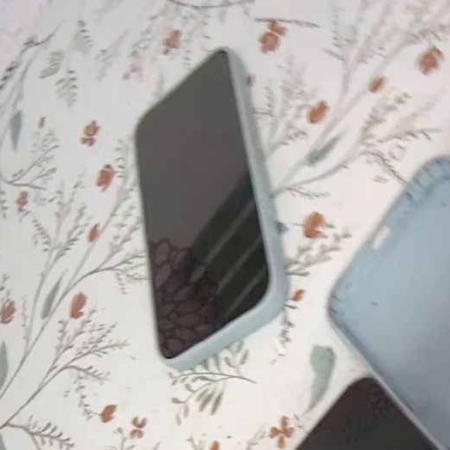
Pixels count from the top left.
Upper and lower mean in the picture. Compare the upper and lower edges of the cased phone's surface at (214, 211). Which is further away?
the upper edge
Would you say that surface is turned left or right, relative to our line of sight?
left
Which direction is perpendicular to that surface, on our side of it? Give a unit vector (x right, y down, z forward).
[-0.65, -0.47, -0.59]
